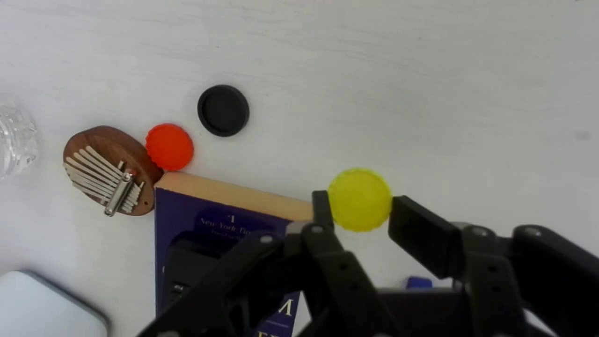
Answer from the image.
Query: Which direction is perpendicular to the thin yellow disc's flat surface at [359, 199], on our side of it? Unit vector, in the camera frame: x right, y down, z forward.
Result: (-0.11, 0.06, -0.99)
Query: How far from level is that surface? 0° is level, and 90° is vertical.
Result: 17°
